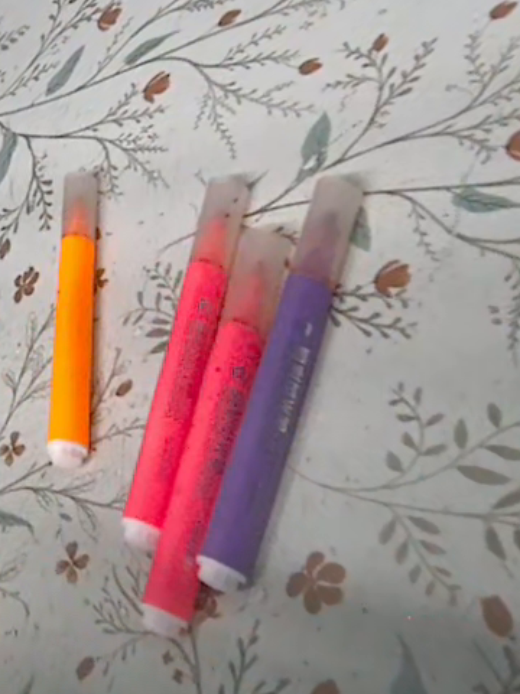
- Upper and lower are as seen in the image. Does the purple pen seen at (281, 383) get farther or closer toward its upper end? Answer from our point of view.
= Farther.
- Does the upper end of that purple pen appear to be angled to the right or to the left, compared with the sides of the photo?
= Right.
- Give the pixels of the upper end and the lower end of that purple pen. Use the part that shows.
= (342, 178) and (219, 590)
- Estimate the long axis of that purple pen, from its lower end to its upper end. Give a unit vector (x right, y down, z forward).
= [0.29, -0.89, 0.34]
